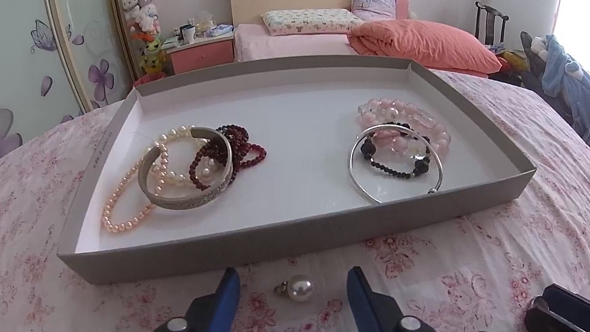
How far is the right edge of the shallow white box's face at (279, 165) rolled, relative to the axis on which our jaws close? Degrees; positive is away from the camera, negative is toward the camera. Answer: -1
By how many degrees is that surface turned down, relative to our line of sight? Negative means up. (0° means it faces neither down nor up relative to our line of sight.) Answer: -48
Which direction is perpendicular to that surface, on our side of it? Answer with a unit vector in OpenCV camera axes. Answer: x=0.00, y=-0.74, z=-0.67
